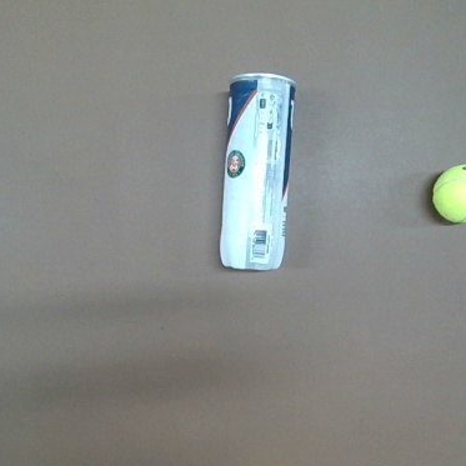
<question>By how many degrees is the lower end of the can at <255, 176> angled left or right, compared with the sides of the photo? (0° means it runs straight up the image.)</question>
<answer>left by 2°</answer>
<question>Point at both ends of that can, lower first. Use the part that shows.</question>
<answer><251, 269> and <259, 74></answer>
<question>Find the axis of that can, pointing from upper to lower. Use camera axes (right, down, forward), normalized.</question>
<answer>(-0.04, 1.00, 0.06)</answer>
